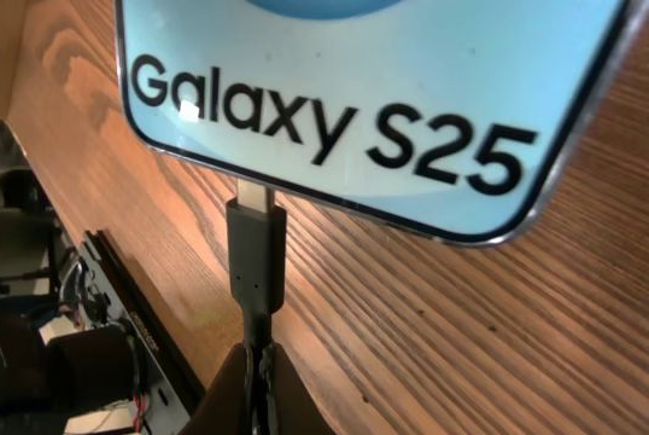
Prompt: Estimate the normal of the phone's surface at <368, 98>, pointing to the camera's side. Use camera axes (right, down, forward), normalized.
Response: (-0.32, 0.34, -0.88)

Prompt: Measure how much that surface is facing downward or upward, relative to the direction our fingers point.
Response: upward by 2 degrees

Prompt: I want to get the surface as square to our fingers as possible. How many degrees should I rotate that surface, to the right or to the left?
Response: turn it to the right by 27 degrees

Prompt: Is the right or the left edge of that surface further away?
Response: the left edge

